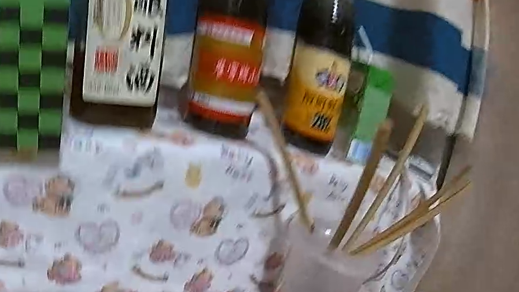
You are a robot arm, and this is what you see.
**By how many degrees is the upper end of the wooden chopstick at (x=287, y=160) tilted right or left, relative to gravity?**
left by 36°

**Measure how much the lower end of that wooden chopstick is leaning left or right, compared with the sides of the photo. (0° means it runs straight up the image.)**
right by 20°

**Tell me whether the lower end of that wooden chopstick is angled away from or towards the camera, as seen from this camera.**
away

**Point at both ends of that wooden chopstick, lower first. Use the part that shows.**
(x=309, y=233) and (x=258, y=90)

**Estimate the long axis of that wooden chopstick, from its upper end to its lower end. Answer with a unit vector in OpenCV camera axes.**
x=0.37, y=0.87, z=0.32

